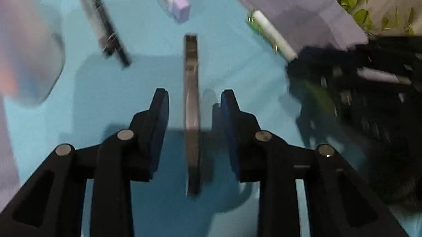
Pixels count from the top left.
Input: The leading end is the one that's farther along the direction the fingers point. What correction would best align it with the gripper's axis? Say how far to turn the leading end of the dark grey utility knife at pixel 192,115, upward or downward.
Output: Turn it down by 40°.
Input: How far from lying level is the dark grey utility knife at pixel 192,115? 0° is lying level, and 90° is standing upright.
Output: 1°.
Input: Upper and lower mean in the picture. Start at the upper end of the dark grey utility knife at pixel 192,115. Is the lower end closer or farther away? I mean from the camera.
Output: Closer.
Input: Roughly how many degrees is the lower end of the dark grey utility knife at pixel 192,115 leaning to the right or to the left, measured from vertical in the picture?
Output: Right by 2°.
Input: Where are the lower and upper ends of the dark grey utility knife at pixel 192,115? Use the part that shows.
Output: 195,195 and 190,34
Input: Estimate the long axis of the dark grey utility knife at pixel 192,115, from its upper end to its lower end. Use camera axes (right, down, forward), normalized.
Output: (0.06, 0.97, -0.24)
